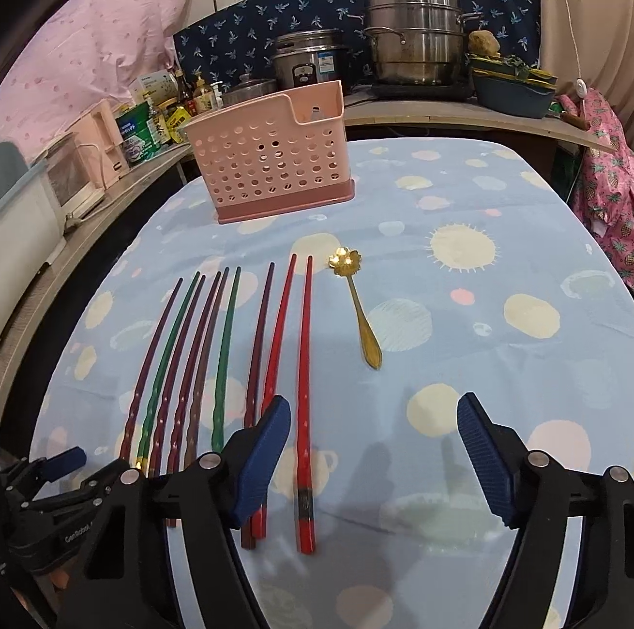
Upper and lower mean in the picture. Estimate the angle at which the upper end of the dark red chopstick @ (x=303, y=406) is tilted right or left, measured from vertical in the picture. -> 0 degrees
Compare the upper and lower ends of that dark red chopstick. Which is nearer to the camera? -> the lower end
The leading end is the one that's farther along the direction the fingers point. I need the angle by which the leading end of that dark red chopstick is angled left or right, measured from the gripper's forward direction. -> 8 degrees left
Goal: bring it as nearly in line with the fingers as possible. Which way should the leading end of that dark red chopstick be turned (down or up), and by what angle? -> turn it 36 degrees down
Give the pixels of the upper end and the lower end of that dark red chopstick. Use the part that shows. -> (x=310, y=256) and (x=308, y=554)
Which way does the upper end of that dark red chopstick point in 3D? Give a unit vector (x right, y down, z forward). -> x=0.02, y=-0.75, z=0.66
